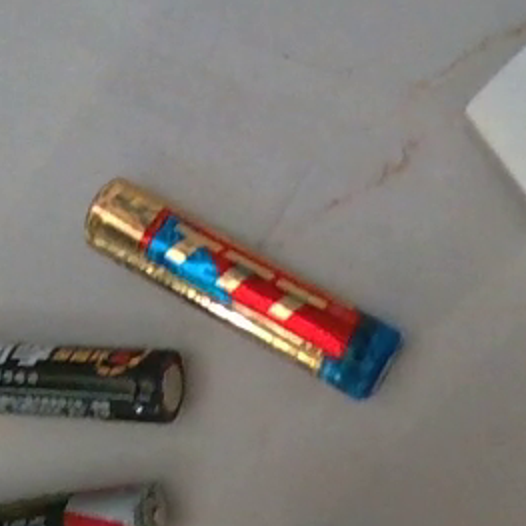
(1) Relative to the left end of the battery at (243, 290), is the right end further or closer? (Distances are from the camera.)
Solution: closer
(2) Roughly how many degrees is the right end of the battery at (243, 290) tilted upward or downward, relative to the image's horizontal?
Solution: down by 29°
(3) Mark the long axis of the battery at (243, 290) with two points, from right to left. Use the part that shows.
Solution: (387, 371) and (92, 204)
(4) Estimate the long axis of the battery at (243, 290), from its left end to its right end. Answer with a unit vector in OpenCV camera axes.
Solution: [0.85, 0.46, -0.27]
